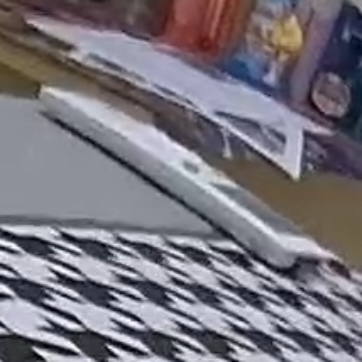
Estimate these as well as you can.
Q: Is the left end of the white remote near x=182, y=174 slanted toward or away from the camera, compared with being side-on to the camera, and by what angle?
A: 36° away
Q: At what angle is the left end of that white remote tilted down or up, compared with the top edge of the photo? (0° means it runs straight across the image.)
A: 34° up
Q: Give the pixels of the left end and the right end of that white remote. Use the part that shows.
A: x=42, y=87 and x=316, y=271
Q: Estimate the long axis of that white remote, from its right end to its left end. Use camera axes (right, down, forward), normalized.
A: x=-0.69, y=-0.43, z=0.58
